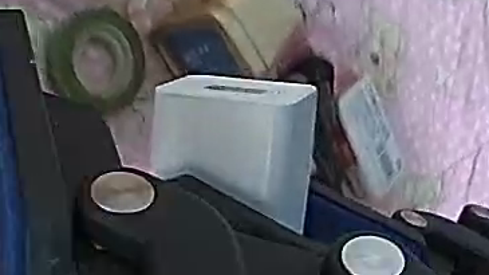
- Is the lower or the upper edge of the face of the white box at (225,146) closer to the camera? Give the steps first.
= Normal (right, down, forward): (-0.44, 0.28, -0.85)
Result: Upper
